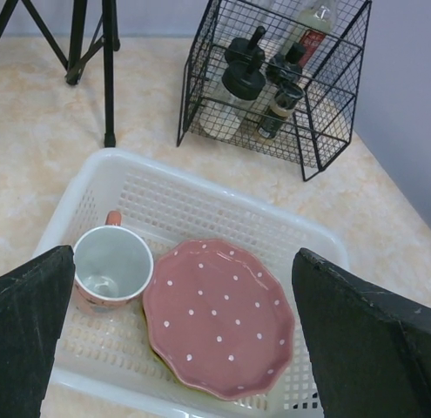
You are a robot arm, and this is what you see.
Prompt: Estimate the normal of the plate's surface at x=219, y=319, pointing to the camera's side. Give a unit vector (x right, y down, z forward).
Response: x=0.39, y=-0.55, z=-0.74

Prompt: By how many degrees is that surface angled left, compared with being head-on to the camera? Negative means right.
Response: -26

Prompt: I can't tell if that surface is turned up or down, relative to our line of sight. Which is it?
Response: Up.

